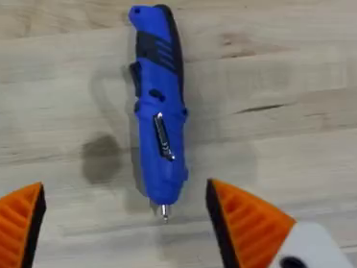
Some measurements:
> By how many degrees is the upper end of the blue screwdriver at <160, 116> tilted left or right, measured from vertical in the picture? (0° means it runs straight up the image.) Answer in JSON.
{"direction": "left", "degrees": 3}
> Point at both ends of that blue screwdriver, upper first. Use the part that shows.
<154, 3> and <166, 221>
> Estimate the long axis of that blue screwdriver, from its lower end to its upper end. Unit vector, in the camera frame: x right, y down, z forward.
(-0.06, -1.00, -0.01)
